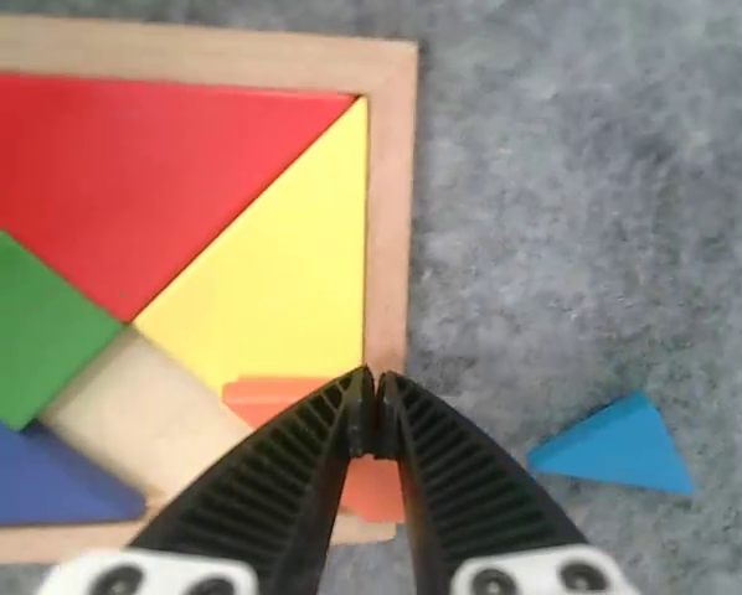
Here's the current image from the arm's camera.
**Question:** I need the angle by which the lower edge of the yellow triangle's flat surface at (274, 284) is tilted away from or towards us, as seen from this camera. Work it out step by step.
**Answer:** Normal (right, down, forward): (0.05, 0.29, -0.96)
Result: 16° away from us.

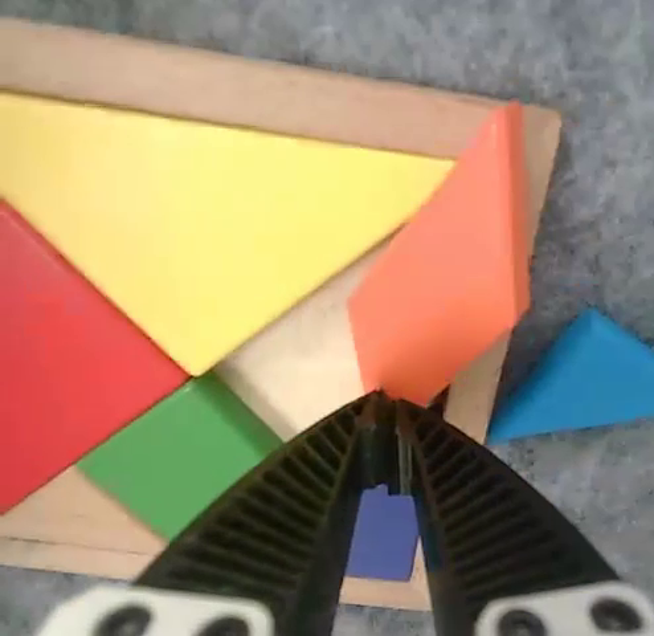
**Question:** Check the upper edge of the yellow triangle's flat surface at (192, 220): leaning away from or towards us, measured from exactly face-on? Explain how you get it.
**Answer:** Normal (right, down, forward): (-0.20, 0.42, -0.89)
Result: Towards us.

